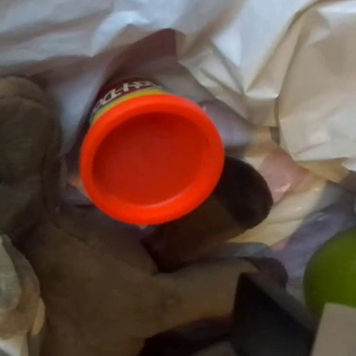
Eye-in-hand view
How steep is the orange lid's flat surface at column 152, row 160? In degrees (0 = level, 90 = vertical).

4°

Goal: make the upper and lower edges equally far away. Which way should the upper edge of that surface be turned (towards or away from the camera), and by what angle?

Turn it away from the camera by 22°

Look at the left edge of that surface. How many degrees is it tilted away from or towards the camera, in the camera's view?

Towards by 10°

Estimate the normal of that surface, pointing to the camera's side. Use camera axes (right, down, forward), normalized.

x=0.21, y=0.39, z=-0.90

